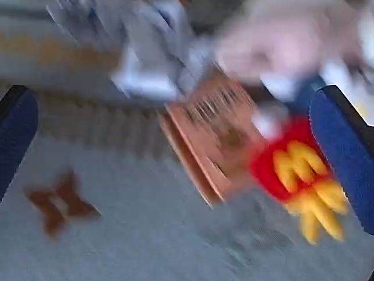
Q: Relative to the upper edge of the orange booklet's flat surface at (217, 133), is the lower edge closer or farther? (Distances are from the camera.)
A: closer
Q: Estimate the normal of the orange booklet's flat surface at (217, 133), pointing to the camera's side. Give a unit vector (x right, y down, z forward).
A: [-0.09, -0.29, -0.95]
